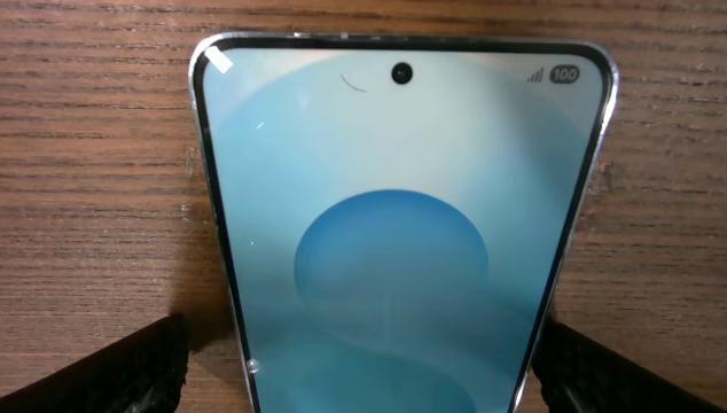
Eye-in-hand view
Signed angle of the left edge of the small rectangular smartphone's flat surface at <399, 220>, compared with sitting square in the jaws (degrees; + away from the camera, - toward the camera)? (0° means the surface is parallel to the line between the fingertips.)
0
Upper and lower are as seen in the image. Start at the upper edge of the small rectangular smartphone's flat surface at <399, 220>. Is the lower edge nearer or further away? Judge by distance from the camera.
Further away.
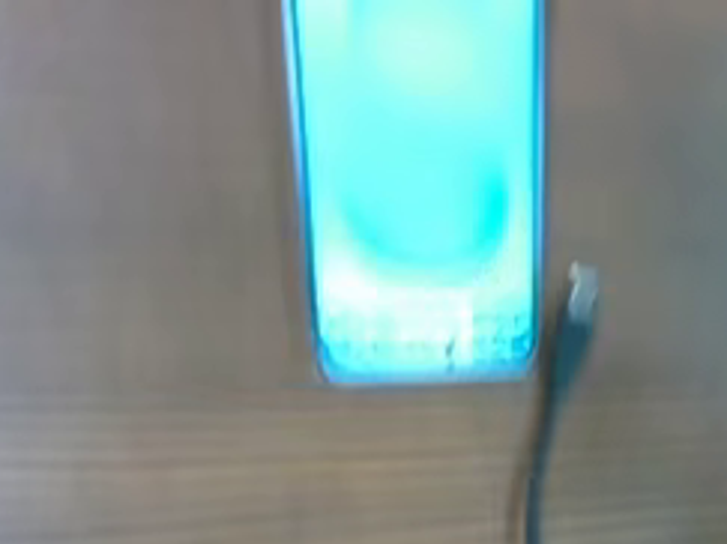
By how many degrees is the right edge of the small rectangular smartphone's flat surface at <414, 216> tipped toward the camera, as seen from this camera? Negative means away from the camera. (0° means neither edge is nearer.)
-10
